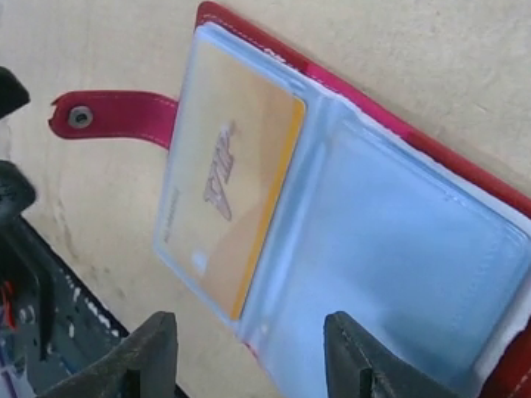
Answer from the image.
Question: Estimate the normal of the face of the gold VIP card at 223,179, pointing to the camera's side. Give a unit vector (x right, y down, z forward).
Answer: (-0.74, 0.10, -0.67)

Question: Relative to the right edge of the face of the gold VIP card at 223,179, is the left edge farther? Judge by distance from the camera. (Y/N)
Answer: Y

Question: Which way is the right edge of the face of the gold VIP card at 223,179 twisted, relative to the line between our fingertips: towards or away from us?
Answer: Towards us.

